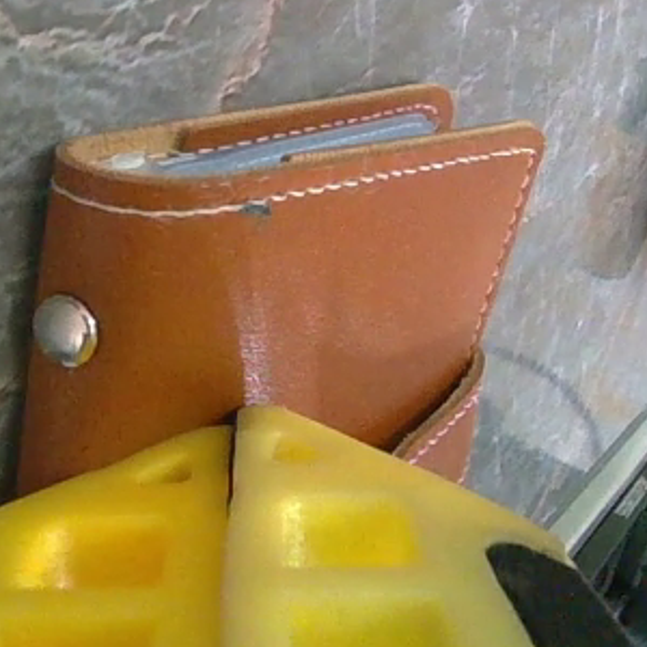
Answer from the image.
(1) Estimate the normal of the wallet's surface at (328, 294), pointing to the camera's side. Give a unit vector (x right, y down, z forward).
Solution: (0.74, 0.44, -0.51)
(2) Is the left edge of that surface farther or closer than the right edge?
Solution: Closer.
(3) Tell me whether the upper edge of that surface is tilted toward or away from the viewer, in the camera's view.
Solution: Toward.
